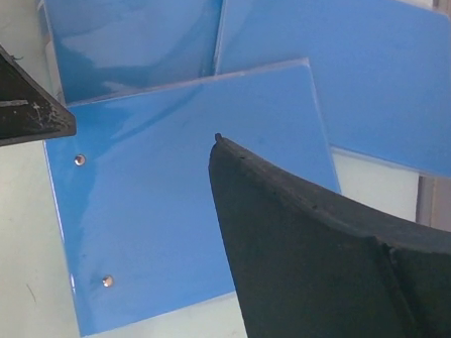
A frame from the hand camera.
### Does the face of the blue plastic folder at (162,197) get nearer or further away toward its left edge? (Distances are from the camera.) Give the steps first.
Normal (right, down, forward): (0.46, 0.00, -0.89)
Result: Nearer.

